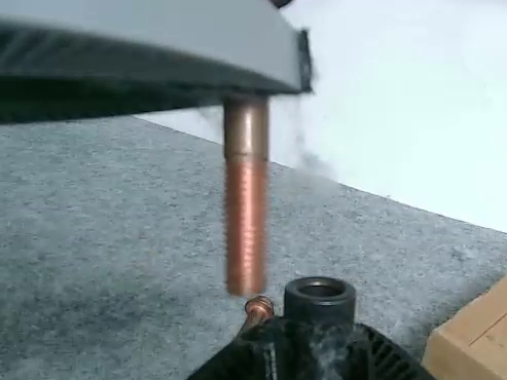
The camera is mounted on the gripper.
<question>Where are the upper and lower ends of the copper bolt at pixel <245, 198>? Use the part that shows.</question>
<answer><244, 97> and <246, 295></answer>
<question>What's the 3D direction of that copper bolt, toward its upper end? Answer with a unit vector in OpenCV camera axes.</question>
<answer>x=0.00, y=-0.99, z=0.16</answer>
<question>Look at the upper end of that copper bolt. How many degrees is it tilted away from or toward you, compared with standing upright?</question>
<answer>Away by 34 degrees</answer>
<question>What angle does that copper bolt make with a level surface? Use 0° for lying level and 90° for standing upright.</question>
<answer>56 degrees</answer>
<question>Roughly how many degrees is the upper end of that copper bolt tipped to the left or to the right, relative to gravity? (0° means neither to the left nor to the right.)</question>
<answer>Left by 1 degree</answer>
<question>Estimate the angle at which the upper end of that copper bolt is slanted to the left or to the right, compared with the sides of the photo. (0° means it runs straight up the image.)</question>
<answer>Left by 1 degree</answer>
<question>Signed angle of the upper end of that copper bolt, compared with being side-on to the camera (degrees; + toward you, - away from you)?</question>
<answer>-8</answer>
